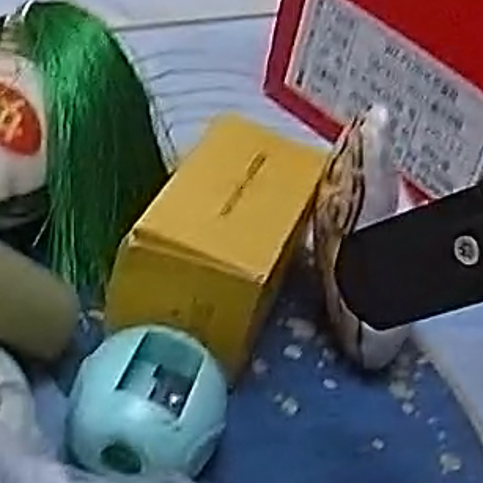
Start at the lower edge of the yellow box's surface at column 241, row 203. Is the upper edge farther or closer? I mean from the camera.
farther
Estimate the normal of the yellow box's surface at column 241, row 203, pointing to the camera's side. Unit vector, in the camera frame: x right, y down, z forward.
[0.29, -0.80, -0.52]
